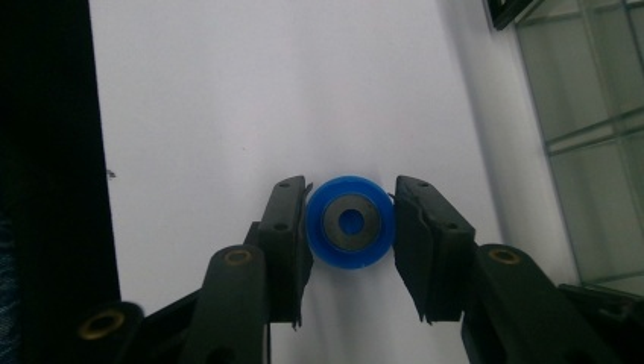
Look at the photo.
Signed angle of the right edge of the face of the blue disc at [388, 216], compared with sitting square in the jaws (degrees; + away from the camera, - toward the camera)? -5
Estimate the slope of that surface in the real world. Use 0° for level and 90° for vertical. 7°
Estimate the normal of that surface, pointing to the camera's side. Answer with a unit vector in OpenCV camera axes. [-0.07, -0.02, -1.00]
